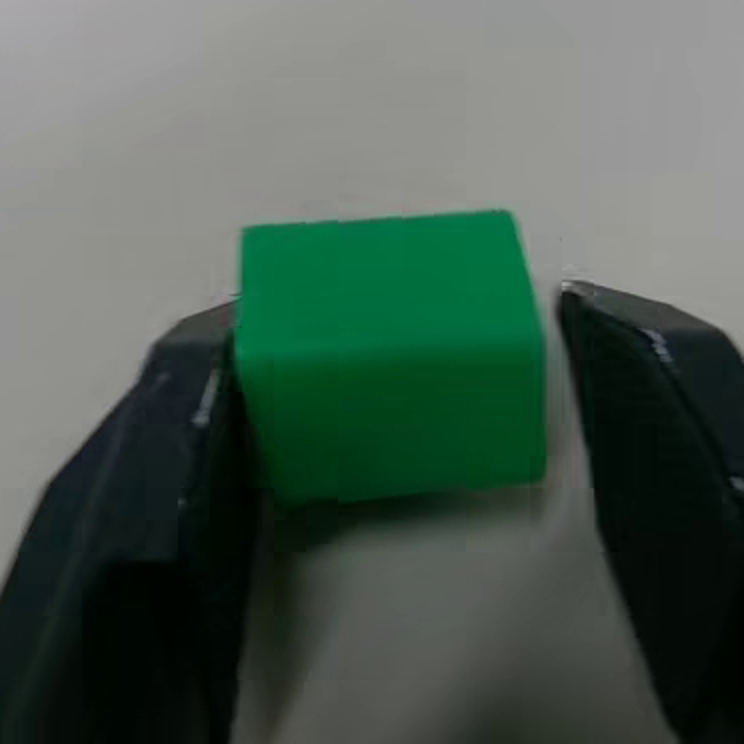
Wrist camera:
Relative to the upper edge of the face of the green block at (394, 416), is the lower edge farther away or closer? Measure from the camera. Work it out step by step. Normal (right, down, forward): (0.09, 0.61, -0.79)
Result: Farther away.
